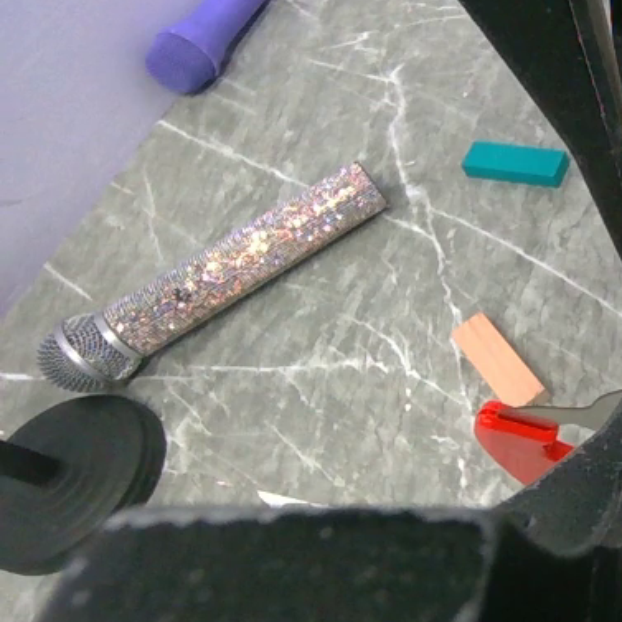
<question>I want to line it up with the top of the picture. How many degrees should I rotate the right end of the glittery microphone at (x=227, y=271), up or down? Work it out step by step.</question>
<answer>Ends: right (x=371, y=181); left (x=50, y=380)
Result: Turn it down by 32 degrees.</answer>
